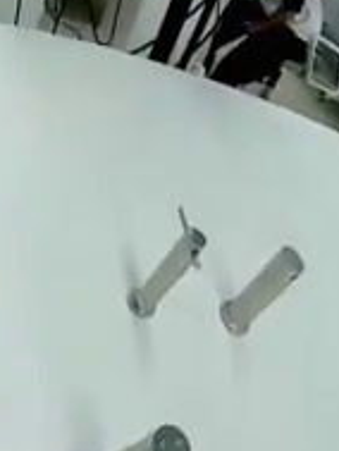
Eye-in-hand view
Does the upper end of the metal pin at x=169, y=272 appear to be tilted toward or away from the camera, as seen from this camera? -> Toward.
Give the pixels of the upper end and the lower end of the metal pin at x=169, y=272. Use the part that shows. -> x=203, y=230 and x=133, y=312
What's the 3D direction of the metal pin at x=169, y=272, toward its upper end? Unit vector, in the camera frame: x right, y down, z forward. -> [0.51, -0.64, -0.58]
